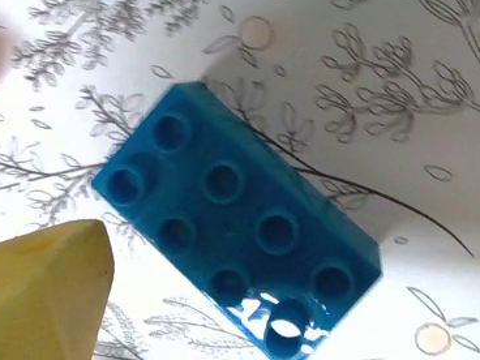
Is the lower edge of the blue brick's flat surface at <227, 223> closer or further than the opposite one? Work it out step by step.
Normal (right, down, forward): [-0.20, 0.24, -0.95]
Result: further
